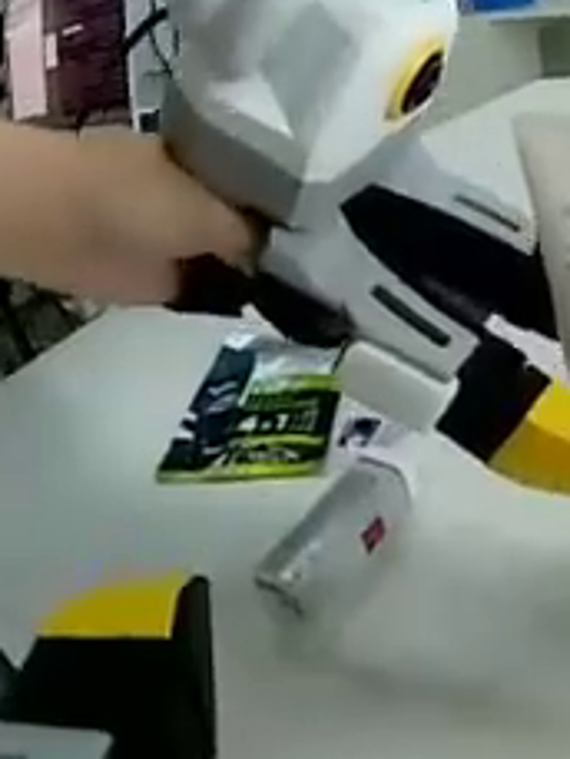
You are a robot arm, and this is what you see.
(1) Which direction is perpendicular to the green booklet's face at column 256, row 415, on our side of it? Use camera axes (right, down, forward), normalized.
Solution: [-0.32, -0.81, -0.50]
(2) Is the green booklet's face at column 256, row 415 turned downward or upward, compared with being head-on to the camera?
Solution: upward
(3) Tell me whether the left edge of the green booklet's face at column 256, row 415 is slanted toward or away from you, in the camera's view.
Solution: away from me
